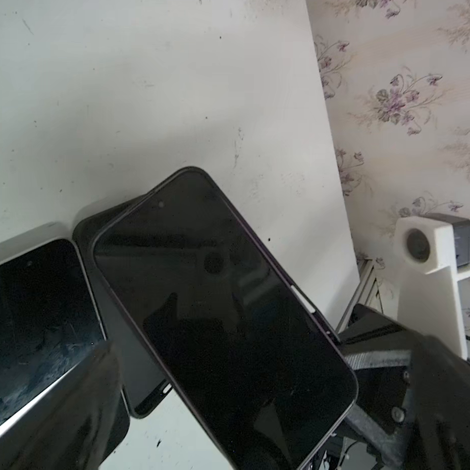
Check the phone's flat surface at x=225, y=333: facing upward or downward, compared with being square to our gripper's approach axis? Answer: up
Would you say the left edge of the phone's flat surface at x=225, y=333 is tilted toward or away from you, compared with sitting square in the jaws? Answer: toward
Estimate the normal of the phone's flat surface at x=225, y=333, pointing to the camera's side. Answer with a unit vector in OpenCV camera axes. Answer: (0.09, -0.04, -0.99)
